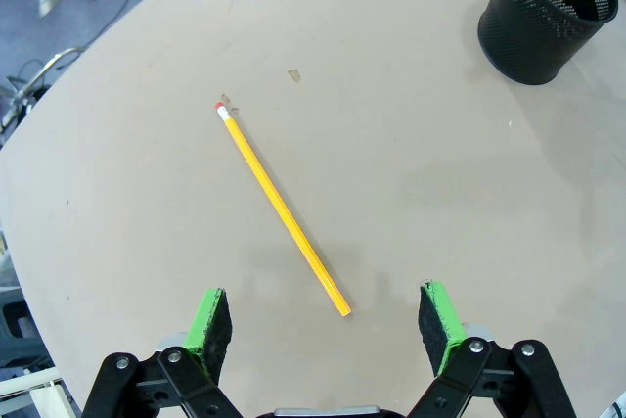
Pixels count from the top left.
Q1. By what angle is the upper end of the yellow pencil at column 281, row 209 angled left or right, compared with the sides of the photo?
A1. left by 31°

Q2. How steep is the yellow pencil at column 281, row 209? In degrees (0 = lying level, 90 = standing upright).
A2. 0°

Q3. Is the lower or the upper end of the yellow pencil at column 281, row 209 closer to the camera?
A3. lower

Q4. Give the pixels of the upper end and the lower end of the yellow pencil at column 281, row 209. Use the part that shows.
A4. column 218, row 102 and column 347, row 314

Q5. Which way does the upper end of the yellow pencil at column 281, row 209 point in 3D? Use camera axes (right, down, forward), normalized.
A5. (-0.53, -0.84, 0.14)

